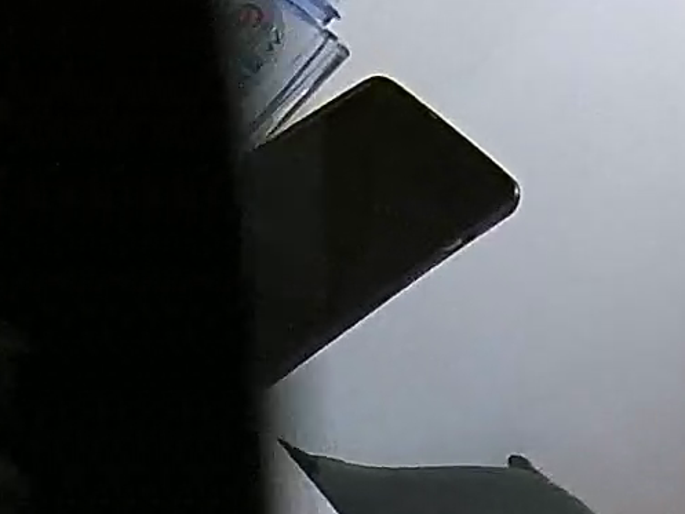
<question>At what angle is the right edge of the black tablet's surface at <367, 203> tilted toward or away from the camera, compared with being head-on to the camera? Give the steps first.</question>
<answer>Normal (right, down, forward): [0.01, -0.42, -0.91]
Result: Away by 2 degrees</answer>
